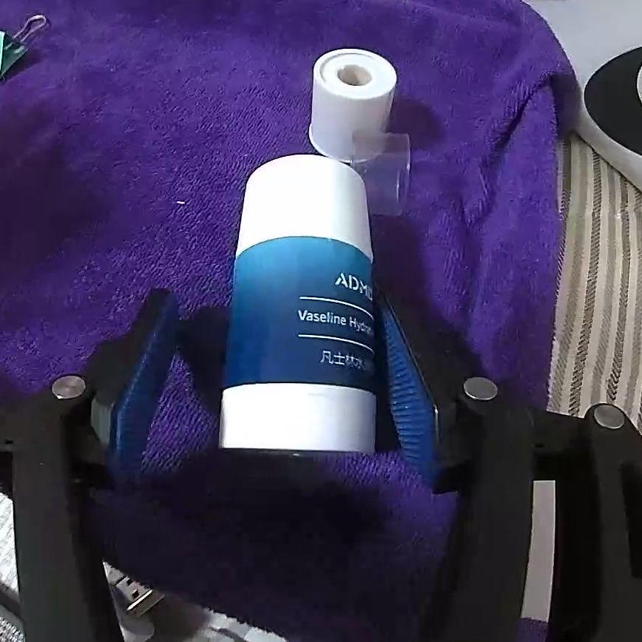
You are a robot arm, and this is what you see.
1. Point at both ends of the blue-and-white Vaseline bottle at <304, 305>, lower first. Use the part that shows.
<292, 454> and <313, 155>
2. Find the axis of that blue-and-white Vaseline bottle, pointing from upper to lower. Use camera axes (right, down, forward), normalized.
x=-0.05, y=0.94, z=-0.35
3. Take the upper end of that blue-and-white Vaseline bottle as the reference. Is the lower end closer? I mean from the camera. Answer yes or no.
yes
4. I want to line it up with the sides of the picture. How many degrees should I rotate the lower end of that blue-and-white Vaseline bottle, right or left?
turn it right by 4 degrees
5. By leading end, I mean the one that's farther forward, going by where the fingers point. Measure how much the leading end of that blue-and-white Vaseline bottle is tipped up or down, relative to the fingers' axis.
up by 38 degrees
